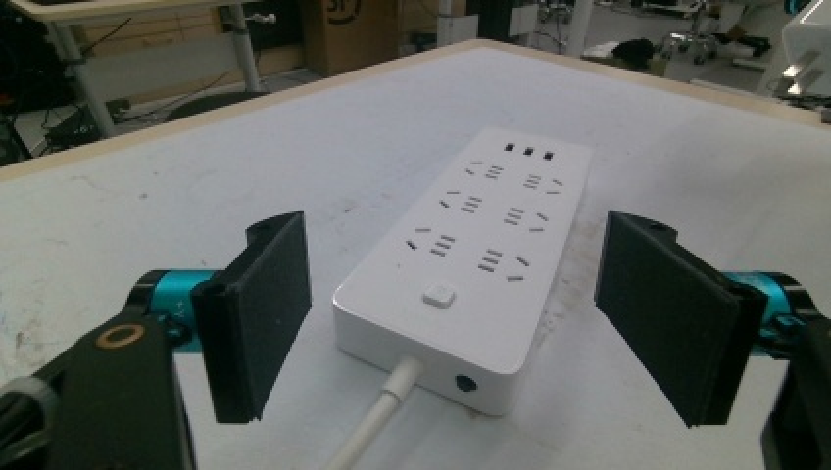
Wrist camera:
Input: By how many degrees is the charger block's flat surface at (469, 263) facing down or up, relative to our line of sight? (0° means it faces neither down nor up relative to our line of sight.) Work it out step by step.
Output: Normal (right, down, forward): x=0.02, y=-0.79, z=-0.62
Result: up by 49°
